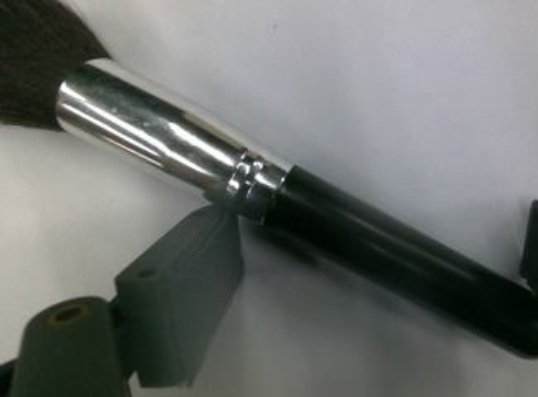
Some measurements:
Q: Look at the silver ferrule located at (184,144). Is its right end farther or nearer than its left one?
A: nearer
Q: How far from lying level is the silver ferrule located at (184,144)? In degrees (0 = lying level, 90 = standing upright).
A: 0 deg
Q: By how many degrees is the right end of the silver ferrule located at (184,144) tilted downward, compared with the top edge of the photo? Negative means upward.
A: 27
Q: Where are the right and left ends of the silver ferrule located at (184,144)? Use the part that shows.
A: (277,192) and (63,82)
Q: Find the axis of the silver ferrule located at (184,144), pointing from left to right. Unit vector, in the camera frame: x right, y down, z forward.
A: (0.87, 0.46, -0.16)
